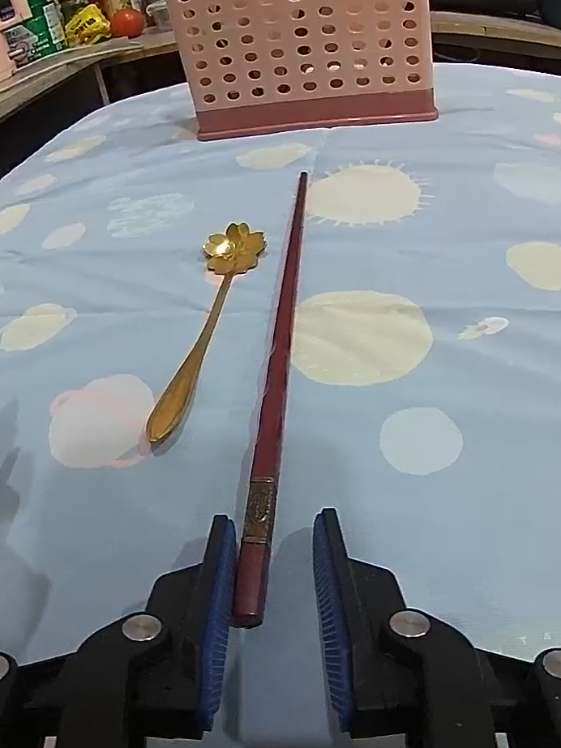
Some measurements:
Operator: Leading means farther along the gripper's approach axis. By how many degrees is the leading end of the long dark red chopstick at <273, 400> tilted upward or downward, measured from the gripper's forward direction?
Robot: Upward by 34°.
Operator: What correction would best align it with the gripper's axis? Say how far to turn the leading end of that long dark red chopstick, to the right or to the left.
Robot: Turn it to the left by 6°.
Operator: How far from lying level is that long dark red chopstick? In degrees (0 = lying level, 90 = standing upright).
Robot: 2°.
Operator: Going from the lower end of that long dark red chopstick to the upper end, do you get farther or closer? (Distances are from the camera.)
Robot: Farther.
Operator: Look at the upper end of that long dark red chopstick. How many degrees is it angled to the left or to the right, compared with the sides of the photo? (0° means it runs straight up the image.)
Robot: To the right by 7°.
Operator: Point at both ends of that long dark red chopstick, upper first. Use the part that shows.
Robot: <303, 173> and <244, 627>
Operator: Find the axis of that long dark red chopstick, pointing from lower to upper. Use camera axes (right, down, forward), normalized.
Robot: (0.09, -0.71, 0.70)
